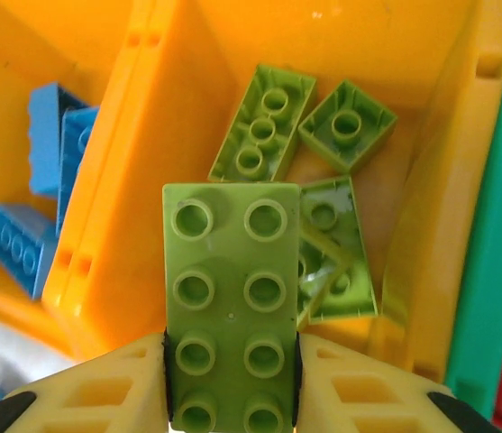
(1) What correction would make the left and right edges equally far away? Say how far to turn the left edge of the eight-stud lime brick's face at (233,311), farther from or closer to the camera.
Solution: Turn it closer to the camera by 3 deg
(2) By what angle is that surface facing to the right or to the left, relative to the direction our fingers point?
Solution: Left by 3 deg
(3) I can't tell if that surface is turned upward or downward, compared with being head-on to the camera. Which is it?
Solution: Down
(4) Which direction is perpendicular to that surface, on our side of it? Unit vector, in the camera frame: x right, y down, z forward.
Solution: x=0.00, y=0.07, z=-1.00
